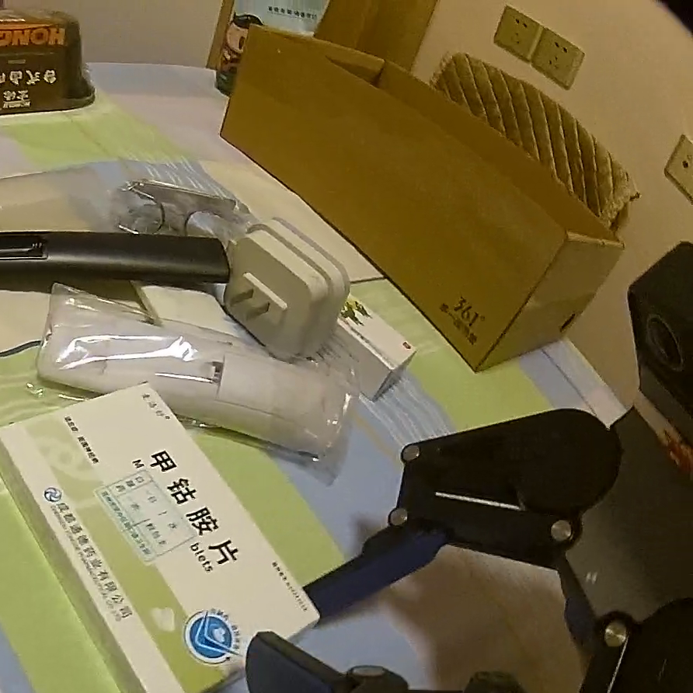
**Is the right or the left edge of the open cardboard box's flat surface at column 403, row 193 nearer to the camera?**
Right

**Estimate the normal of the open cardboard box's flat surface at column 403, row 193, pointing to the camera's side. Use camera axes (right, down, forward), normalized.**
x=-0.65, y=0.18, z=-0.74

